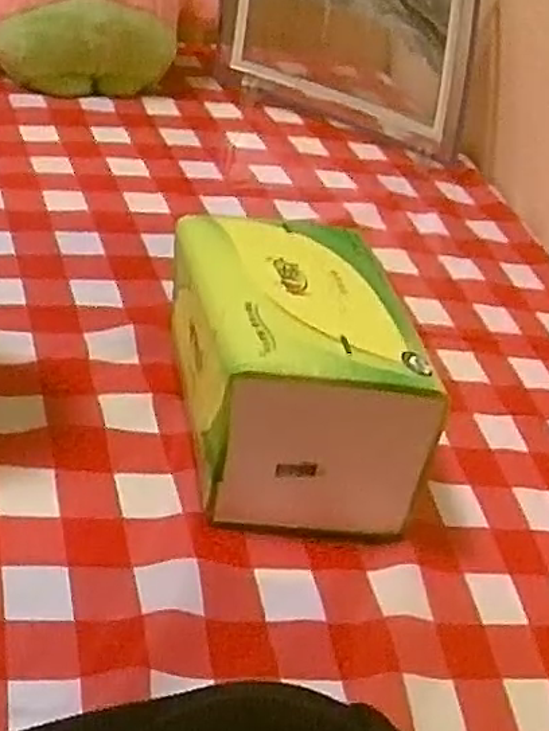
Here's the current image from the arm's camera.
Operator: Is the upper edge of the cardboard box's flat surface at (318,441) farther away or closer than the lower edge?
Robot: Closer.
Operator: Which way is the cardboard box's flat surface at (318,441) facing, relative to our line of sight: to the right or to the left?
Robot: To the right.
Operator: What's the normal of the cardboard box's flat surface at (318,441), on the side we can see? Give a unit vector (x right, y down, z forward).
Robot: x=0.20, y=0.57, z=-0.79
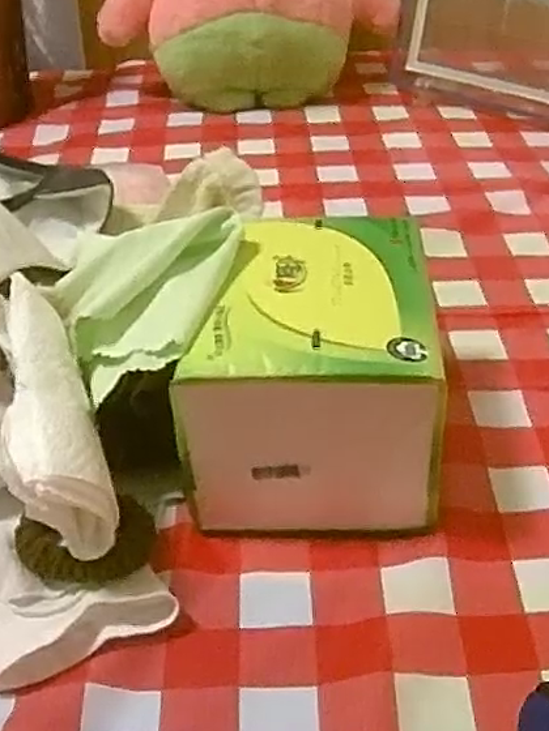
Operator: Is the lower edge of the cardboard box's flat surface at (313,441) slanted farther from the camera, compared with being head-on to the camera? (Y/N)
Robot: Y
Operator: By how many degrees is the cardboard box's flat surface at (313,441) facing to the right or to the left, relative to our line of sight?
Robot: 1 degree to the left.
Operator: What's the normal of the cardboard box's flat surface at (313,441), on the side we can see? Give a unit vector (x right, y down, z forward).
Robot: x=-0.04, y=0.57, z=-0.82
